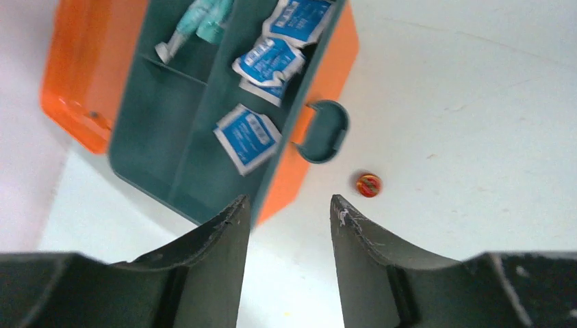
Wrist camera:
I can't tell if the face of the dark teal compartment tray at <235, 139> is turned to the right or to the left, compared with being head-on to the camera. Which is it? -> to the left
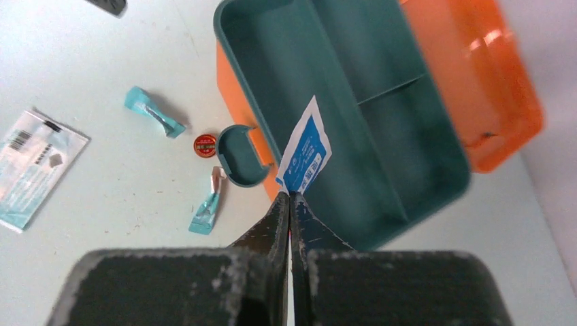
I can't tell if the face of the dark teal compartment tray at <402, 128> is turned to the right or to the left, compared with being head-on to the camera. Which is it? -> to the right
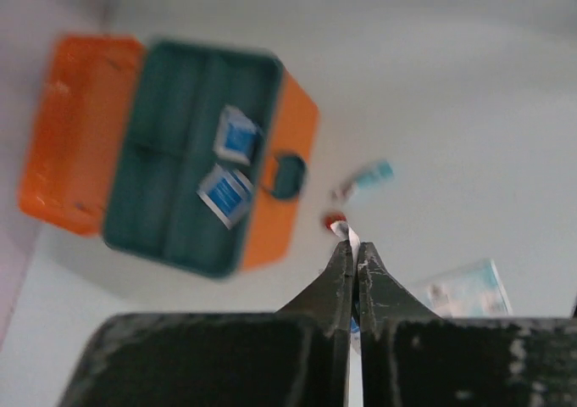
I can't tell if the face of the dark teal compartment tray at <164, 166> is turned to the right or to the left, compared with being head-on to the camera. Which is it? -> to the left
